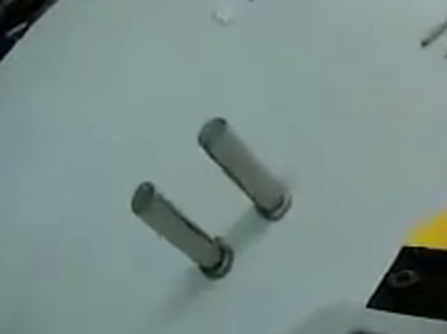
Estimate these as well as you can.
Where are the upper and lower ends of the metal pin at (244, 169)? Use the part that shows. (205, 124) and (286, 211)
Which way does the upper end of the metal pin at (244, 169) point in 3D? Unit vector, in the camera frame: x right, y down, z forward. [-0.58, -0.57, -0.59]
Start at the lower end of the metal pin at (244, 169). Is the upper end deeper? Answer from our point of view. no
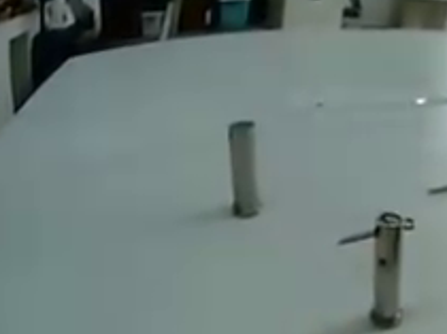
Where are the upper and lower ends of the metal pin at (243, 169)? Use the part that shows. (241, 121) and (247, 216)
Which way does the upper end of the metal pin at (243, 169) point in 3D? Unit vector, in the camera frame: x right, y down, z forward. [-0.09, -0.92, -0.38]
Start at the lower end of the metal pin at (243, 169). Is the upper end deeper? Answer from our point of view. no
